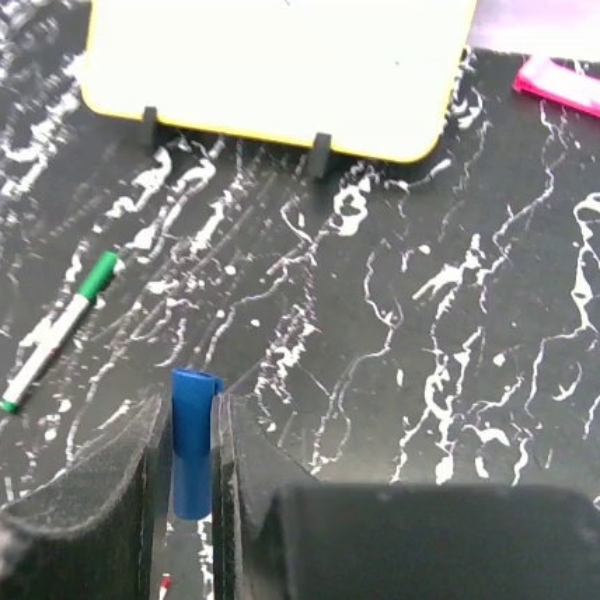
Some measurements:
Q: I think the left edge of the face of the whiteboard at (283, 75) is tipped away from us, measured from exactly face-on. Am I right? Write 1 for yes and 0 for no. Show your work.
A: Normal (right, down, forward): (-0.26, 0.02, -0.97)
Result: 1
